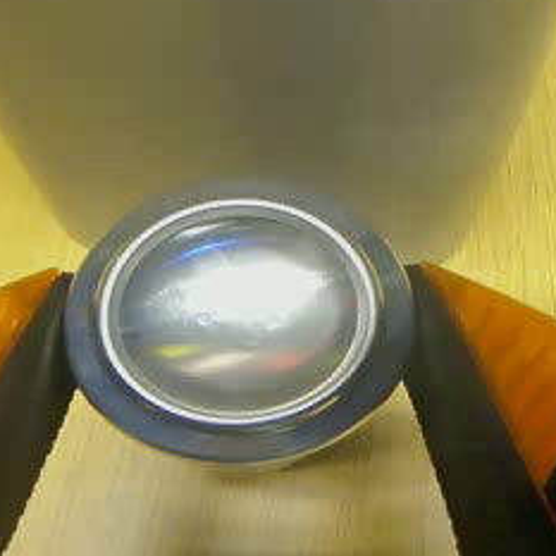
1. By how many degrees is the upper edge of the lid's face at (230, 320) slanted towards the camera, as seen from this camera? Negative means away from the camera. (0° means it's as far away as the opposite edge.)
-13
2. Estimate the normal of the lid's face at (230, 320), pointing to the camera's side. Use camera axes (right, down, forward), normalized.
(0.02, -0.29, -0.96)
